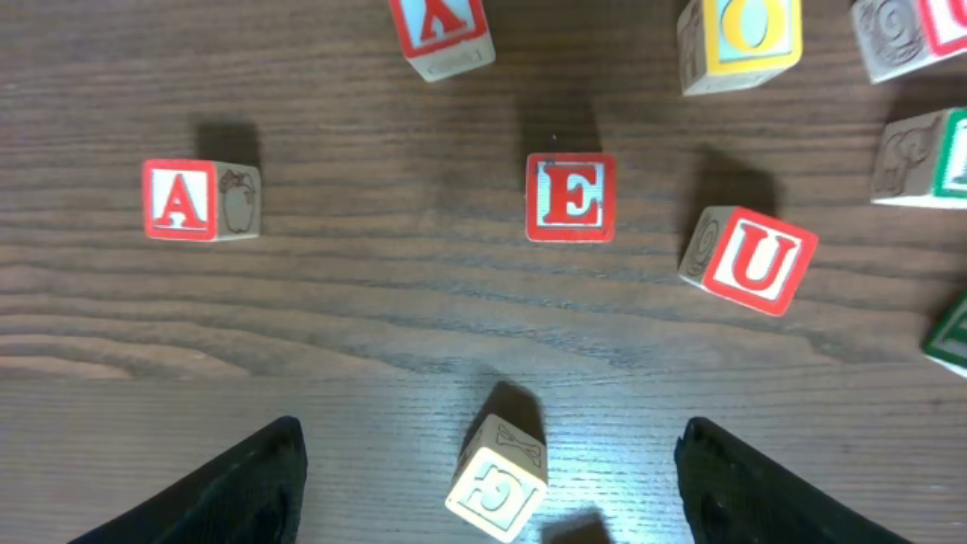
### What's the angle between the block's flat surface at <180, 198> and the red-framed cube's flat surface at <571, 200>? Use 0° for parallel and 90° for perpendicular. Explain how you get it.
Normal (right, down, forward): x=-0.10, y=0.12, z=-0.99
Other normal: x=-0.12, y=0.15, z=-0.98
Result: 2 deg

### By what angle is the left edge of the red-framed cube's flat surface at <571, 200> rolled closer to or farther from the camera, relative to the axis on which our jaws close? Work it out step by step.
Normal (right, down, forward): x=-0.12, y=0.15, z=-0.98
Line between the fingertips: x=1.00, y=0.01, z=-0.01
Result: 7 deg farther

